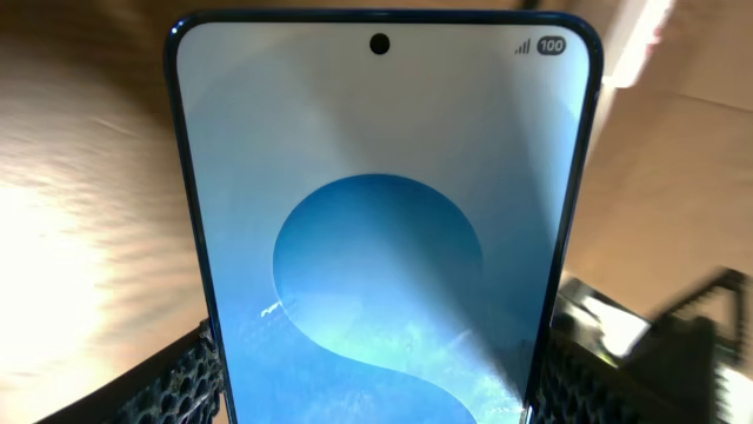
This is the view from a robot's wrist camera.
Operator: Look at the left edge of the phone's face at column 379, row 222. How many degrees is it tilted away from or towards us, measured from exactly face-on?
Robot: 2° away
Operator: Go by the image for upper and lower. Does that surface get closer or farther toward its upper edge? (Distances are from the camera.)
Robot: closer
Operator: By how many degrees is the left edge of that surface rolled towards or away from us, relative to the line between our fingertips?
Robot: 2° away
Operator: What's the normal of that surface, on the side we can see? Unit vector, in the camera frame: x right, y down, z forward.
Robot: x=-0.04, y=0.33, z=-0.94
